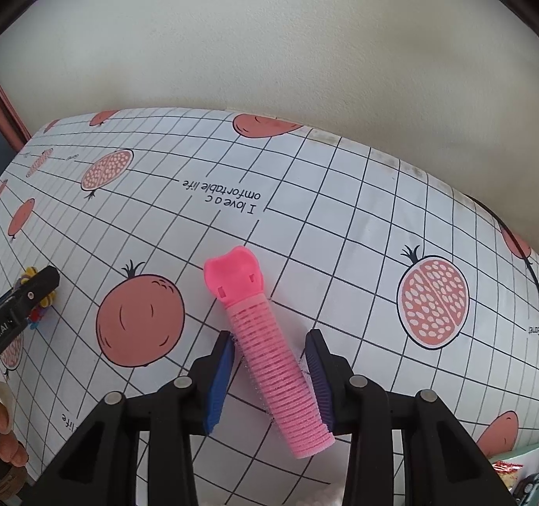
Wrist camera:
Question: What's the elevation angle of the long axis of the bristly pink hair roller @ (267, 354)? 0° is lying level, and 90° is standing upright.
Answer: 8°

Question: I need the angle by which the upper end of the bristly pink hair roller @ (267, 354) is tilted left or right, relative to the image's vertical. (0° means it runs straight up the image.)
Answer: 25° left

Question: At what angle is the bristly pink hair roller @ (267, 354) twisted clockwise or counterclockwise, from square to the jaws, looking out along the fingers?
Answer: 27° counterclockwise

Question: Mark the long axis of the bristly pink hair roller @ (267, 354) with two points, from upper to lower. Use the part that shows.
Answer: (223, 252) and (315, 453)

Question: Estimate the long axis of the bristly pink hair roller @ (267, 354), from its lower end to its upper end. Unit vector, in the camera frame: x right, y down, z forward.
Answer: x=-0.41, y=-0.86, z=0.30

